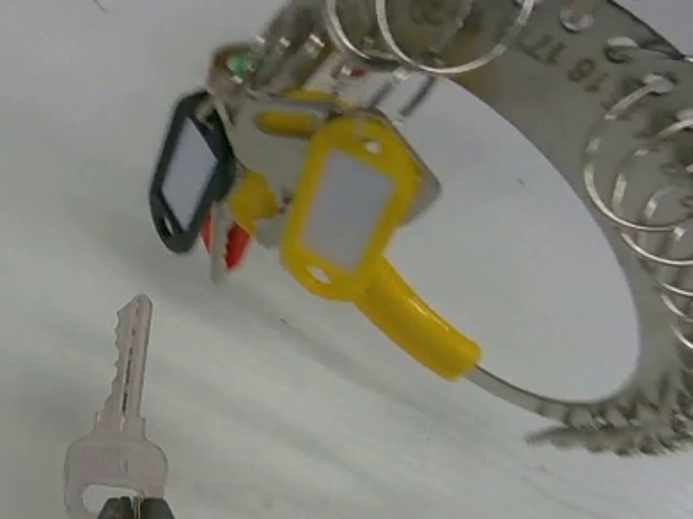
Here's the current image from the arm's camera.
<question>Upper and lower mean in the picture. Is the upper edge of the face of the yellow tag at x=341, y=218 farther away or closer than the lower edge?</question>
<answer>Closer</answer>
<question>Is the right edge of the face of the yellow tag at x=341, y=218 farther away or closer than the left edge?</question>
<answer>Closer</answer>
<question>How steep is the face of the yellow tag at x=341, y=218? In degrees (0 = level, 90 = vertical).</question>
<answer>73 degrees</answer>
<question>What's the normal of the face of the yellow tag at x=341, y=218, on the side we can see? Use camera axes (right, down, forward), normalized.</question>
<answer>[-0.42, 0.40, -0.81]</answer>
